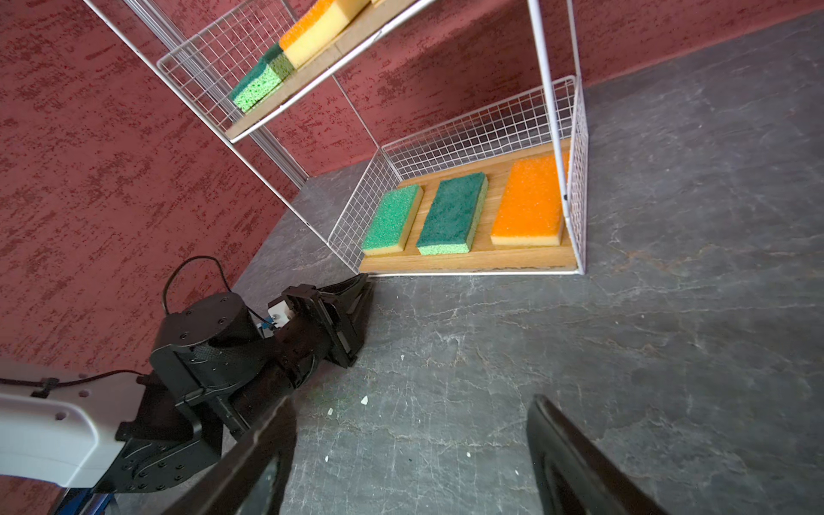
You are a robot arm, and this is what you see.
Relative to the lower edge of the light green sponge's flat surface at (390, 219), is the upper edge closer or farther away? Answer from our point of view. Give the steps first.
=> Normal (right, down, forward): [-0.48, -0.59, -0.64]
Result: Farther away
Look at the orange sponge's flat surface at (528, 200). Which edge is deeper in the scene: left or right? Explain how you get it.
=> Normal (right, down, forward): [-0.50, -0.59, -0.64]
Result: Left
